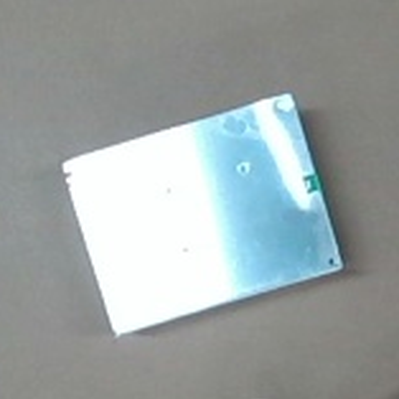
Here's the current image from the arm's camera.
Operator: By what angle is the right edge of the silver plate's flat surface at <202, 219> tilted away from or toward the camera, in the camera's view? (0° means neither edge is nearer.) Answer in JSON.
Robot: {"direction": "toward", "degrees": 5}
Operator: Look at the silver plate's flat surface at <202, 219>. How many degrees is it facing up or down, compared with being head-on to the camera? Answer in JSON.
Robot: {"direction": "up", "degrees": 2}
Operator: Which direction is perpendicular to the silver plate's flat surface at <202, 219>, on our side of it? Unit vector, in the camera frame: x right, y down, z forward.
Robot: [-0.09, -0.05, -0.99]
